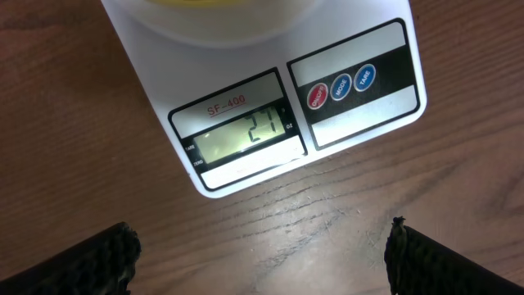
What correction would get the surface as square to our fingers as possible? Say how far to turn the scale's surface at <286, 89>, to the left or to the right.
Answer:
turn it 4° to the left
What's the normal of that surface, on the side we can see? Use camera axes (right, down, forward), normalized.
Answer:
[0.06, 0.31, -0.95]
